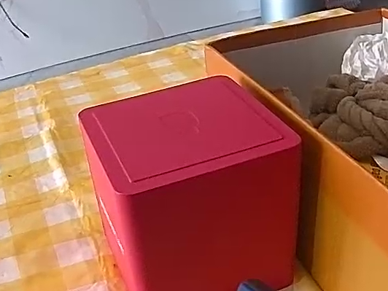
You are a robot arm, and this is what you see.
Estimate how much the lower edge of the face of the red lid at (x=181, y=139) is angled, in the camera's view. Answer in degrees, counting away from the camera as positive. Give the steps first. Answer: Normal (right, down, forward): (-0.08, -0.85, -0.52)
Result: -59
